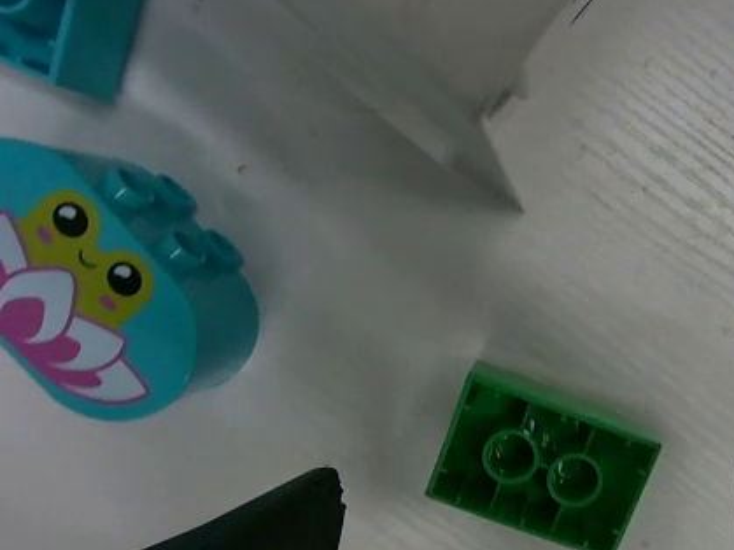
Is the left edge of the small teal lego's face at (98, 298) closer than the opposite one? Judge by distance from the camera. No.
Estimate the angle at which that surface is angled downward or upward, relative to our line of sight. 7 degrees downward.
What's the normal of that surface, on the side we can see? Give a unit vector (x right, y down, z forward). [-0.24, 0.06, -0.97]
